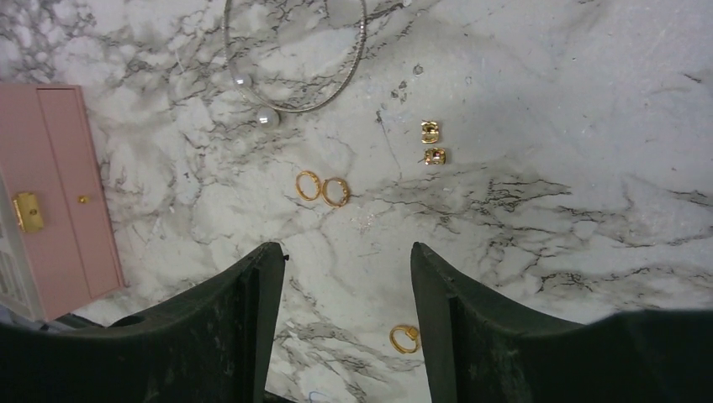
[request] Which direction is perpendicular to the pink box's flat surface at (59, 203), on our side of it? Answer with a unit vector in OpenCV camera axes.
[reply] (0.89, 0.11, -0.45)
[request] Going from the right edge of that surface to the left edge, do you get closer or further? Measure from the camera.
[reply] closer
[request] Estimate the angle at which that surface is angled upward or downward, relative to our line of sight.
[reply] downward by 7°
